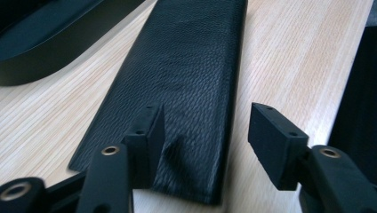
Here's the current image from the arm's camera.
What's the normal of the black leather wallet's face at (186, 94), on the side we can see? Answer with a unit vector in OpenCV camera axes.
(-0.17, -0.50, -0.85)
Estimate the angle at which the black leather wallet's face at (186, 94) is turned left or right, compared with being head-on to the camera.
Left by 12°
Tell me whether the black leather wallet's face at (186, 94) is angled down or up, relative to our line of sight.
Up
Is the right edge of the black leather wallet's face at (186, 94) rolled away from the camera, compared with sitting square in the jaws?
Nope
